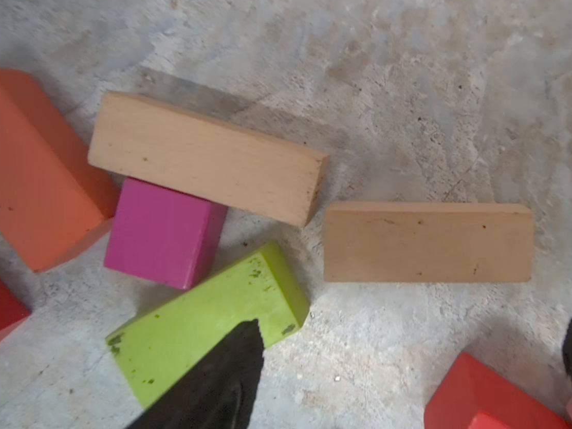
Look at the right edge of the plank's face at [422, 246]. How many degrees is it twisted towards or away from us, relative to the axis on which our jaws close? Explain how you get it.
Normal (right, down, forward): (-0.28, 0.22, -0.93)
Line between the fingertips: (0.94, 0.03, -0.33)
Result: 3 degrees away

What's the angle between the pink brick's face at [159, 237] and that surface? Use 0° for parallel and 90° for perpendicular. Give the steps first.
Normal (right, down, forward): (-0.27, 0.22, -0.94)
Other normal: (-0.28, 0.22, -0.93)
Result: 1 degree

